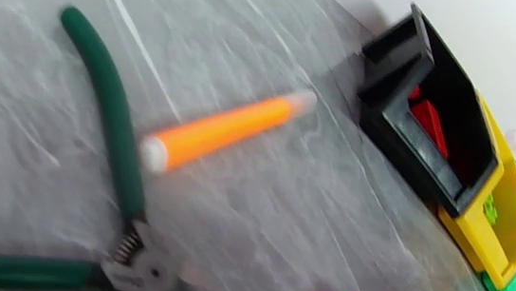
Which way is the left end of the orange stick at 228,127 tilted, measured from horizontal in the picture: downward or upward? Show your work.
Ends: left 141,162; right 316,96
Result: down
